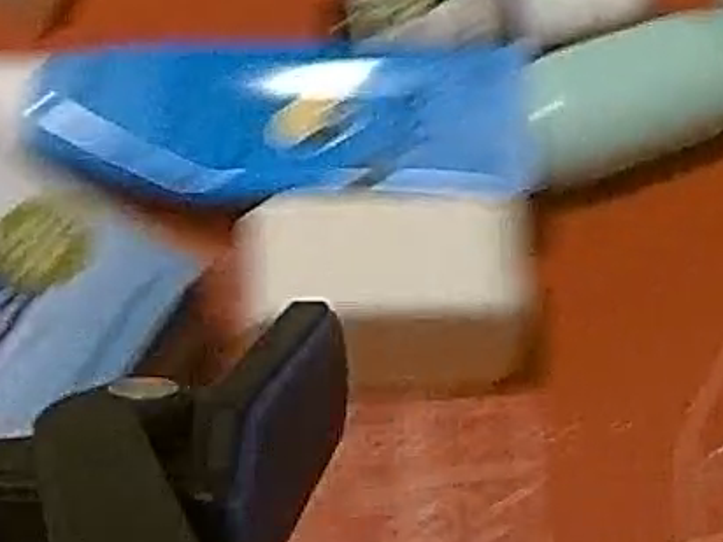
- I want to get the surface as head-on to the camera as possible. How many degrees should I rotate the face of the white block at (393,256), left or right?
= turn it 2° left
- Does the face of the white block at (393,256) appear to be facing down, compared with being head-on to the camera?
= no
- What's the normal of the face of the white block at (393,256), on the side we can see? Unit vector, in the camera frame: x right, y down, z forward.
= [0.00, -0.38, -0.92]
